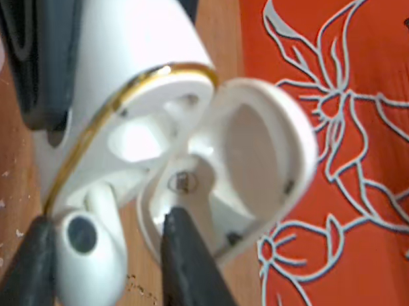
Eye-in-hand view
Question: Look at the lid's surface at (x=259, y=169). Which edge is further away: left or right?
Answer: The left edge.

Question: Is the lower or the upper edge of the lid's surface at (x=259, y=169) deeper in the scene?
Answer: The lower edge.

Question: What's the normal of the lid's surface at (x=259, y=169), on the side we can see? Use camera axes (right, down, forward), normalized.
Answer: [-0.68, 0.17, -0.72]

